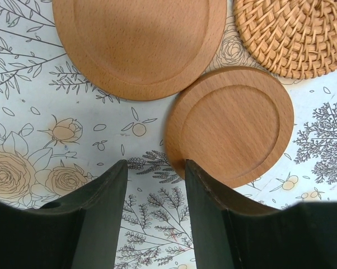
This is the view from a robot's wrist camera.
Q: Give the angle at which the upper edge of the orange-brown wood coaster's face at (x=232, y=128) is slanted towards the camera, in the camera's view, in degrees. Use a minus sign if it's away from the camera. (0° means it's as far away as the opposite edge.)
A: 26
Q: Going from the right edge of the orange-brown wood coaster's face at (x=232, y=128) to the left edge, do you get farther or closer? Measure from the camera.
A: closer
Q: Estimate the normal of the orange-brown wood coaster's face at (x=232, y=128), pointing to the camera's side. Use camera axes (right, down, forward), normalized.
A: [0.15, 0.42, -0.89]
